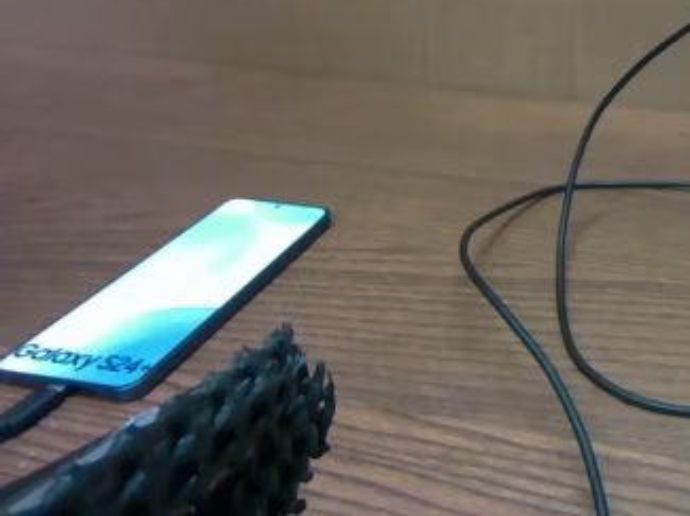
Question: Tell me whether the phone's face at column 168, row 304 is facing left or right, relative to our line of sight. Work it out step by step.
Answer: Normal (right, down, forward): (-0.19, -0.82, -0.54)
Result: Left.

